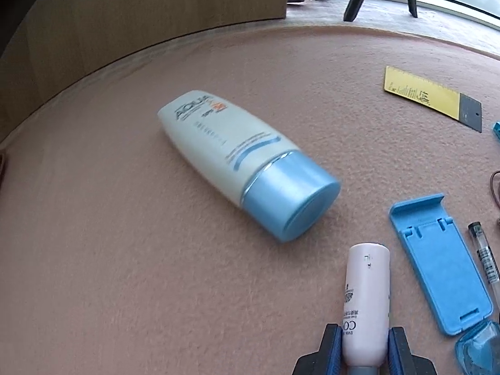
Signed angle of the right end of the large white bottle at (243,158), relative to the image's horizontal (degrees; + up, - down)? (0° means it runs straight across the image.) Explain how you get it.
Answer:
Ends: right (319,220); left (168,98)
Result: -39
